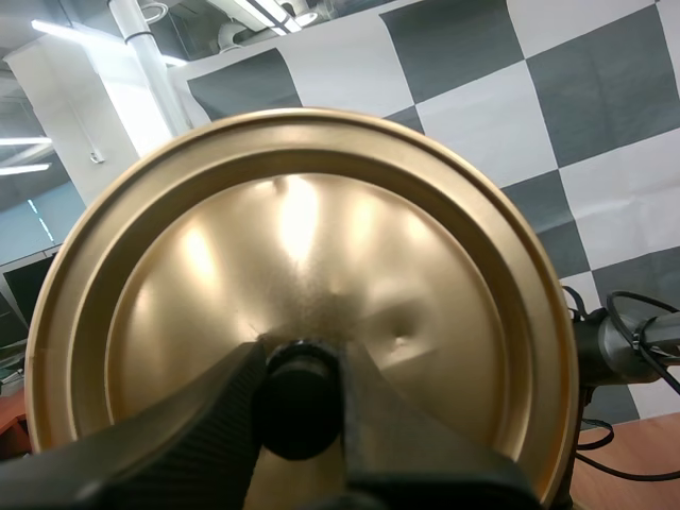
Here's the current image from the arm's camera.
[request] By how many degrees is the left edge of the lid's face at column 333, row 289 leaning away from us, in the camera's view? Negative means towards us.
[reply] 0
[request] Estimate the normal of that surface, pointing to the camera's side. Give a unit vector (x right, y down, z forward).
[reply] x=0.01, y=-0.10, z=-0.99
